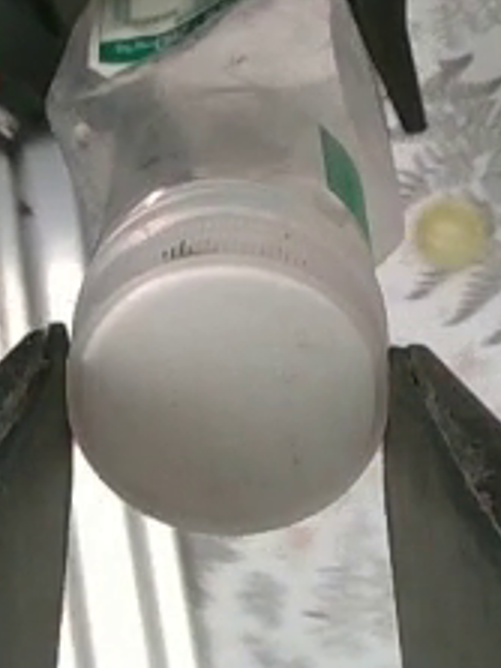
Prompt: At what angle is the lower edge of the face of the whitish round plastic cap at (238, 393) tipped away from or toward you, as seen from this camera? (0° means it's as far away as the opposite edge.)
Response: Away from me by 28 degrees.

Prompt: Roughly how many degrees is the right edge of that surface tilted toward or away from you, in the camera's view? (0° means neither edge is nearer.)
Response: Toward me by 1 degree.

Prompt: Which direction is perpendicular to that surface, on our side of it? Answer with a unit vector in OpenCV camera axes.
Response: (0.00, 0.42, -0.91)

